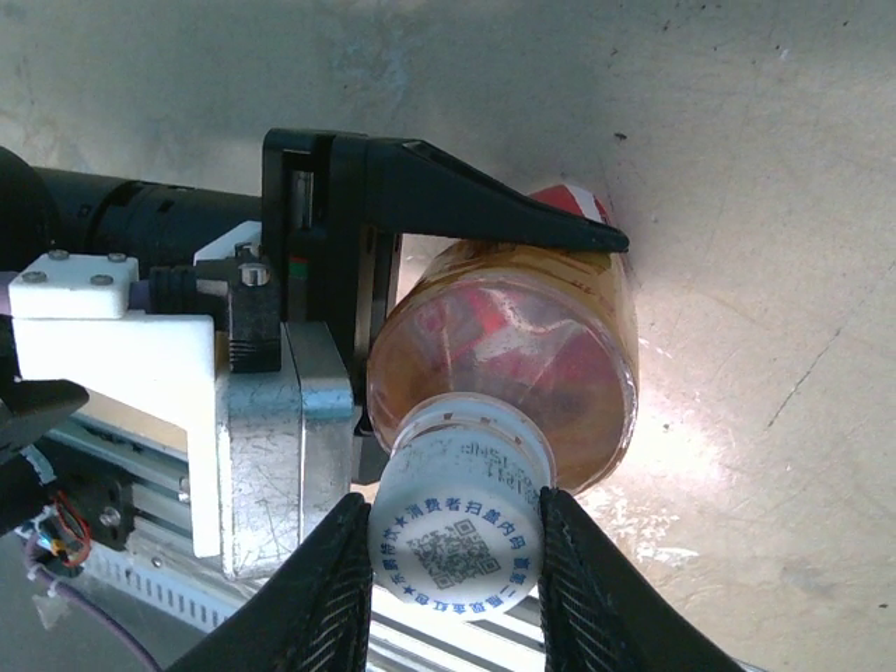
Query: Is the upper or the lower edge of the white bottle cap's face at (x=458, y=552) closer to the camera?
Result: Upper
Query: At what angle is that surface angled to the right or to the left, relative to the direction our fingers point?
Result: Left by 1°
